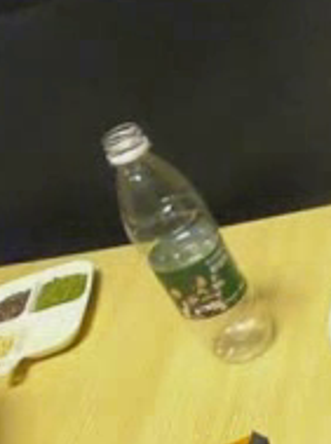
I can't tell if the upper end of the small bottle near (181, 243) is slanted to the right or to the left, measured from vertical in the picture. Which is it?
to the left
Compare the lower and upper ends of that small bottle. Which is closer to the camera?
the upper end
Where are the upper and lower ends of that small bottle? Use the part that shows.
(115, 127) and (254, 356)
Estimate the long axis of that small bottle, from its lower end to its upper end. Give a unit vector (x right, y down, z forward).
(-0.44, -0.84, -0.32)
